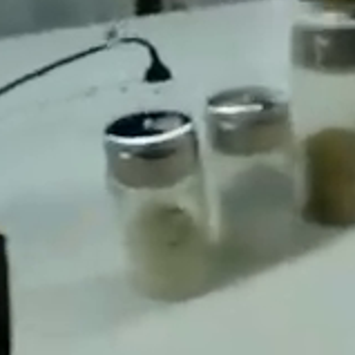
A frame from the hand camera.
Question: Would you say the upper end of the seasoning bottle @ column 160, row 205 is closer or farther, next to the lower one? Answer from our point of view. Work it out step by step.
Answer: Ends: upper column 148, row 111; lower column 176, row 298
Axis, lower to upper (right, down, forward): [-0.10, -0.89, -0.45]
Result: Closer

